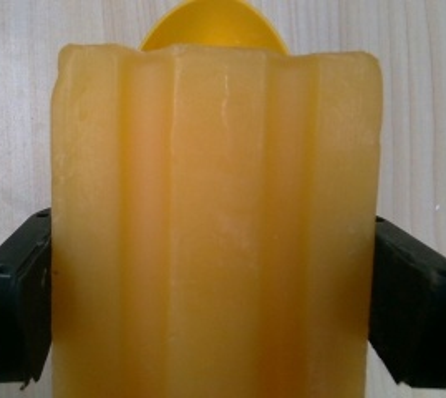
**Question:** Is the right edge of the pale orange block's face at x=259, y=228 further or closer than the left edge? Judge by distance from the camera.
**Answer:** further

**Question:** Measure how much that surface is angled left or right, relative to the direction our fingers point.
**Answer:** 6 degrees right

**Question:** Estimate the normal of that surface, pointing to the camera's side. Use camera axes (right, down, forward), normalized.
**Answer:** (0.25, 0.06, -0.97)

